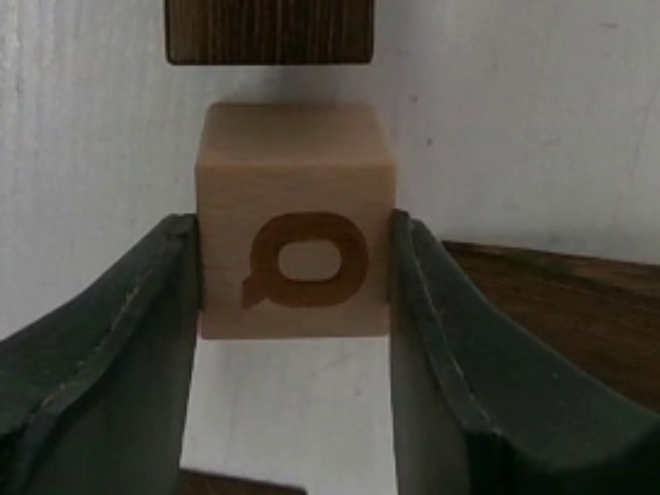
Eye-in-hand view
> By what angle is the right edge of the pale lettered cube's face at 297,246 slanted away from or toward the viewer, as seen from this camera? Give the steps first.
Normal (right, down, forward): (0.08, 0.41, -0.91)
Result: away by 3 degrees
